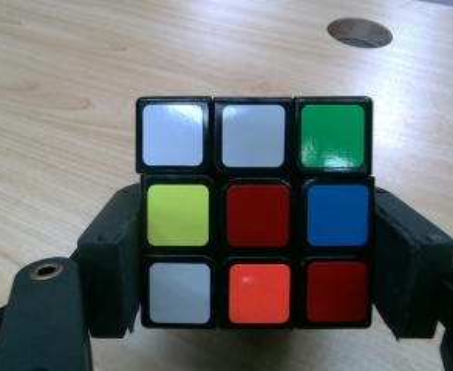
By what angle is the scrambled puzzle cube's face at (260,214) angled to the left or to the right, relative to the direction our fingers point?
To the left by 3°.
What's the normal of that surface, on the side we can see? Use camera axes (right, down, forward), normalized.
[-0.04, 0.00, -1.00]
